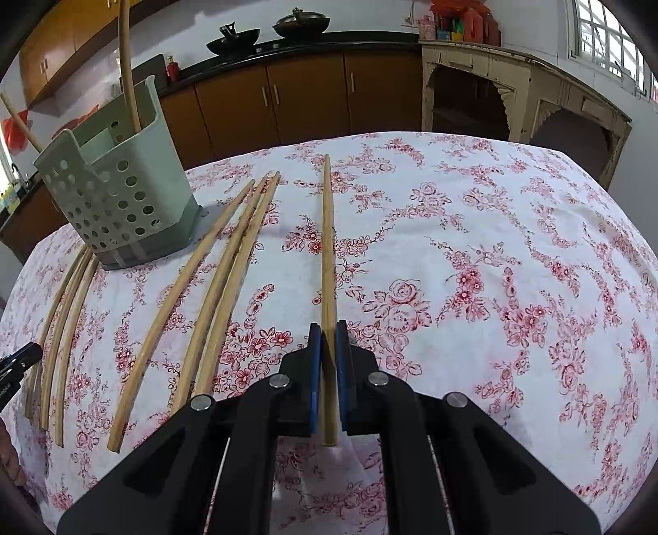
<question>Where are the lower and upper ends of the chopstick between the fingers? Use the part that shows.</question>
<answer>[330, 445] and [327, 154]</answer>
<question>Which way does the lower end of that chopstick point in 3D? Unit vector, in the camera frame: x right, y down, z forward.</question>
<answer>x=0.01, y=0.76, z=-0.65</answer>
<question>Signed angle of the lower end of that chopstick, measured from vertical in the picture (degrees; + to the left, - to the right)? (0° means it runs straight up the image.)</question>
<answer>-1</answer>
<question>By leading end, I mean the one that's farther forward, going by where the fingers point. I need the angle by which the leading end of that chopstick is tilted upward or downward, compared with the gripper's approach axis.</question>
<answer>34 degrees upward</answer>
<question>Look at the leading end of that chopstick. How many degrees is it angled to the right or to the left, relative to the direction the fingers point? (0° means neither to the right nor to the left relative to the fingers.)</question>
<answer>1 degree to the left</answer>
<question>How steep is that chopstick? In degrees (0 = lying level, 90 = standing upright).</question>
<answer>1 degree</answer>
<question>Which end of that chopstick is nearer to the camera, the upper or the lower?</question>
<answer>the lower end</answer>
